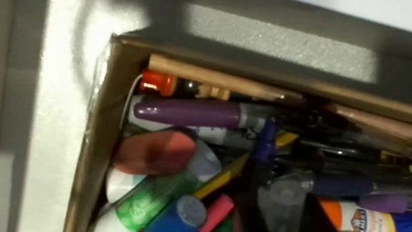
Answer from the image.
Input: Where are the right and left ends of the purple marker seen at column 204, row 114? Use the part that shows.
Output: column 275, row 118 and column 133, row 109
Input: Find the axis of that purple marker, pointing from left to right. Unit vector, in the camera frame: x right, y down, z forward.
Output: x=0.99, y=0.06, z=0.10
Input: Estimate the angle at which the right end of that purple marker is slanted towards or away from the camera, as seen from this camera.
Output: 6 degrees away from the camera
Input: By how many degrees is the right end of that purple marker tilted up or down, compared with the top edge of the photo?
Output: 4 degrees down
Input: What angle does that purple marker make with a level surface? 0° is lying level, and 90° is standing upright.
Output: 7 degrees
